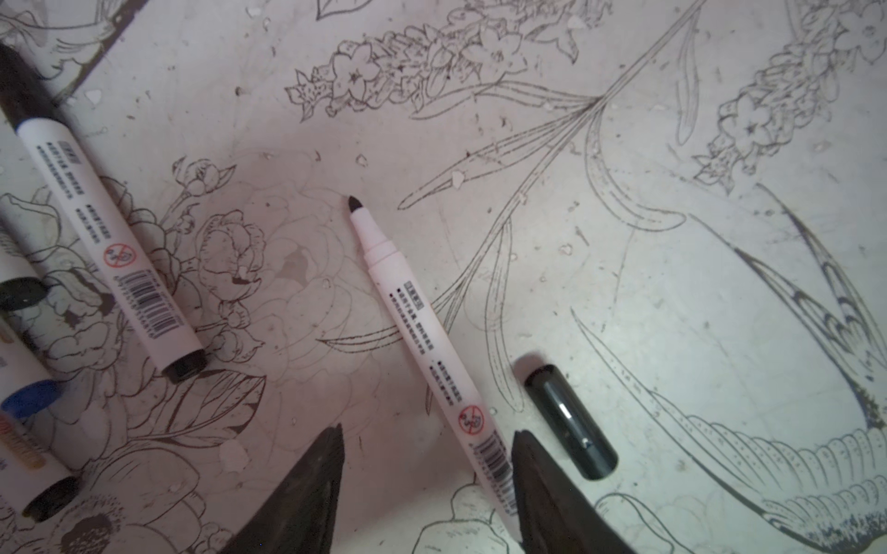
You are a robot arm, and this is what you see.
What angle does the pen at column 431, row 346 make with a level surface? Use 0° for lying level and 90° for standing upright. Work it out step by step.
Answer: Ends: lower column 529, row 534; upper column 352, row 196
Axis, upper to lower (right, down, forward): (0.50, 0.86, -0.06)
Up: (0.01, 0.00, -1.00)
Result: 4°
